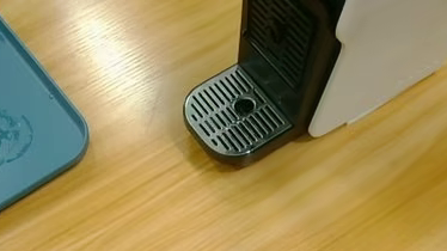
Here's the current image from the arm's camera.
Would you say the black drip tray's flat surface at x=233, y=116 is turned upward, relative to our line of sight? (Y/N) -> Y
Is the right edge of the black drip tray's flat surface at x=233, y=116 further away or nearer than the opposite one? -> further away
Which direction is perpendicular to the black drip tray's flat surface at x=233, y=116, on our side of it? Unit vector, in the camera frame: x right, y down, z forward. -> x=0.09, y=-0.65, z=-0.76
